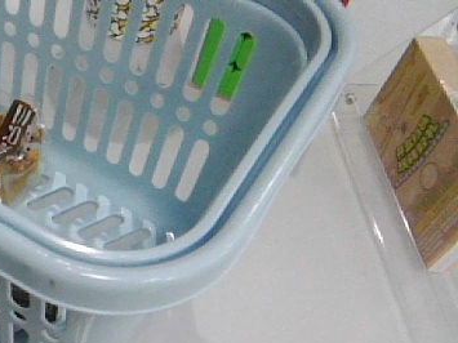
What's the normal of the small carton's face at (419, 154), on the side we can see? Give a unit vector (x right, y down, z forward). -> [-0.93, -0.08, -0.37]
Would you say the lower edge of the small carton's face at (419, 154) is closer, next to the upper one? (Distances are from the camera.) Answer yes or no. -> yes
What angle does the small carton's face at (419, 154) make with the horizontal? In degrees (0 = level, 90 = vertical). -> 88°
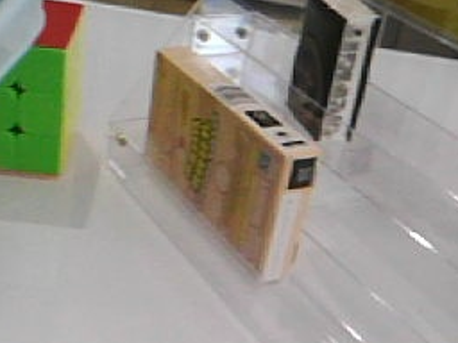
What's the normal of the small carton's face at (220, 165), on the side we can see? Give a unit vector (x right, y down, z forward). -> [-0.84, 0.09, -0.53]
